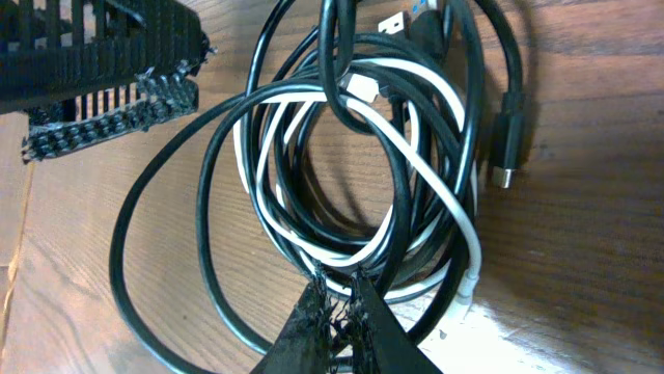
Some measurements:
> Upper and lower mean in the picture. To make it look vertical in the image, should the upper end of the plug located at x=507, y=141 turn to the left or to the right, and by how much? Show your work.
Ends: upper x=514, y=92; lower x=501, y=187
Result: turn it 7 degrees left
